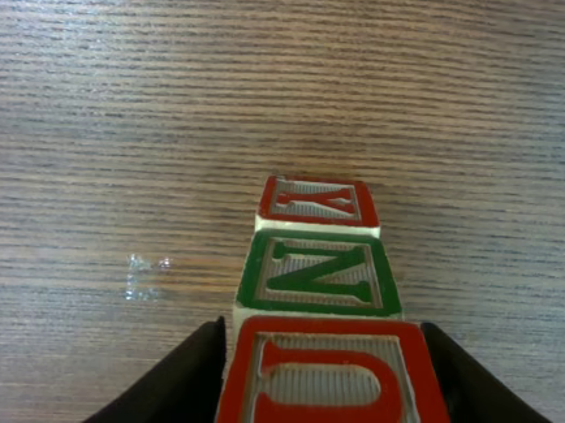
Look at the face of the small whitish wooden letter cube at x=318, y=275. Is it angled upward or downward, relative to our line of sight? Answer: Up.
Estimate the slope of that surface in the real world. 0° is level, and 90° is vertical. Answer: 90 degrees.
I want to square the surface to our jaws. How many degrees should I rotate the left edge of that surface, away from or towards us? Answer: Turn it 4 degrees away from us.
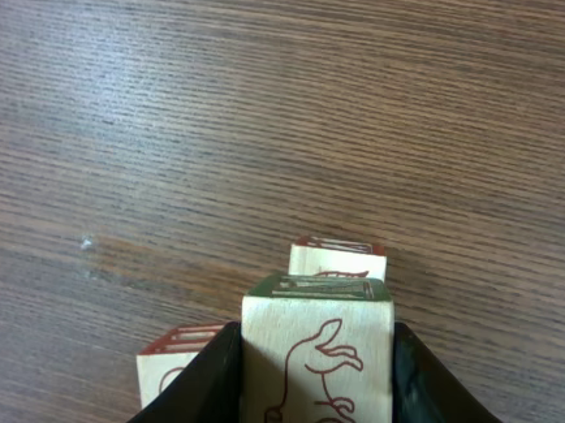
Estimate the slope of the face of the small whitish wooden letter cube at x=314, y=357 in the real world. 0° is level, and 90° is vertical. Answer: 4 degrees.
